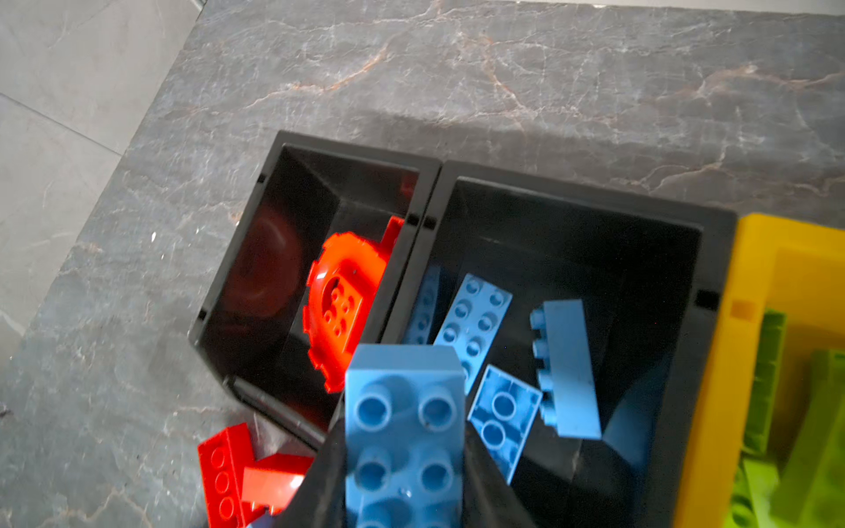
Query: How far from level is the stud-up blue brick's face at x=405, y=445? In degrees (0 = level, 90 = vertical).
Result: 24°
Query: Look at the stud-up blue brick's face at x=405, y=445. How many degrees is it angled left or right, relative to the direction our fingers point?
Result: left by 1°
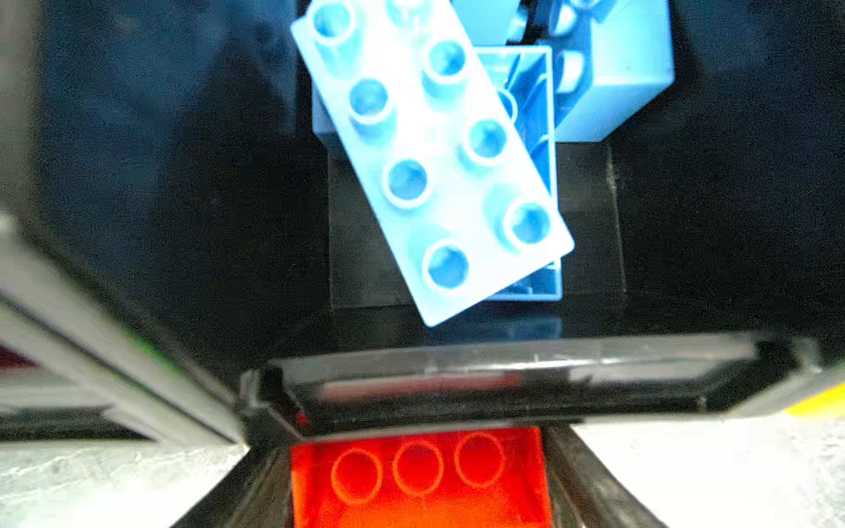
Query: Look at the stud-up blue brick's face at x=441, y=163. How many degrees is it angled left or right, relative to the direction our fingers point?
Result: left by 3°
